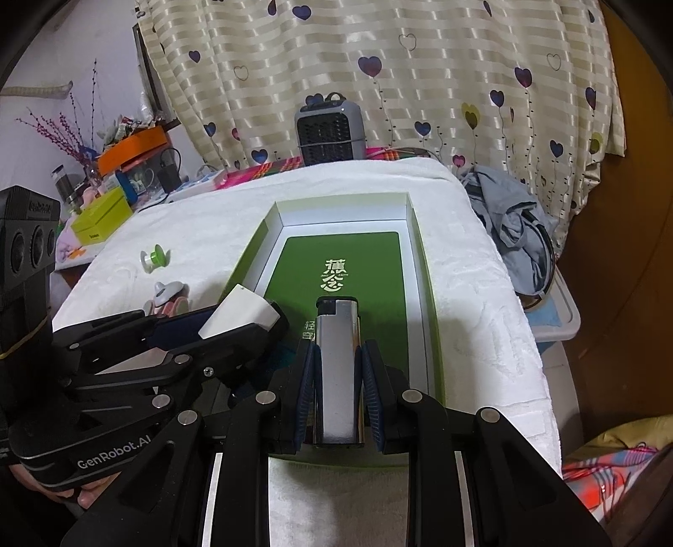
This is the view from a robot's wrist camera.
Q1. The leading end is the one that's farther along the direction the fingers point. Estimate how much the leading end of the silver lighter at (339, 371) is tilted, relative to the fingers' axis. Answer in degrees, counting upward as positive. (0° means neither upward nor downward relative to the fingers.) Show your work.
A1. Ends: upper (341, 296); lower (337, 445)
Axis, lower to upper (right, down, forward): [0.02, -0.85, 0.52]
Fingers: [-0.01, -0.22, 0.97]
Result: 46

